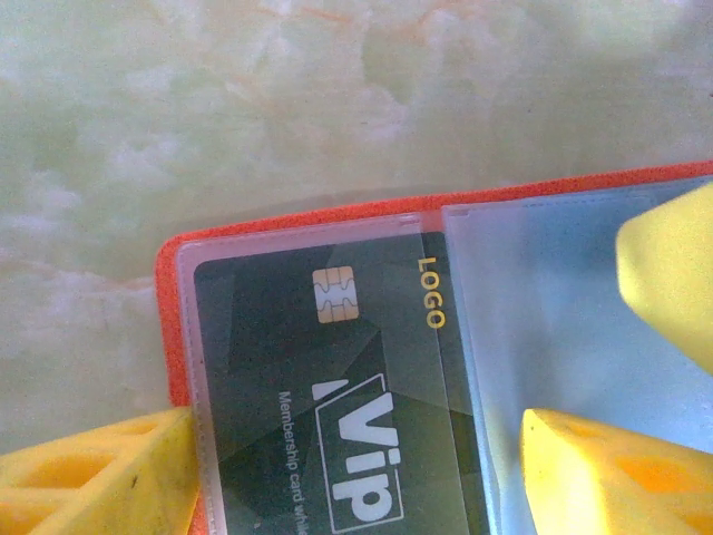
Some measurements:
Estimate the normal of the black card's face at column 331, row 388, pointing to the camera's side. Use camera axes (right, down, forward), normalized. [0.08, -0.10, -0.99]
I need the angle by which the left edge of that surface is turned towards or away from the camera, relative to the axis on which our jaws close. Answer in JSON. {"direction": "towards", "degrees": 5}
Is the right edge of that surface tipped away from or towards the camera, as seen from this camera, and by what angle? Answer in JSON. {"direction": "away", "degrees": 1}
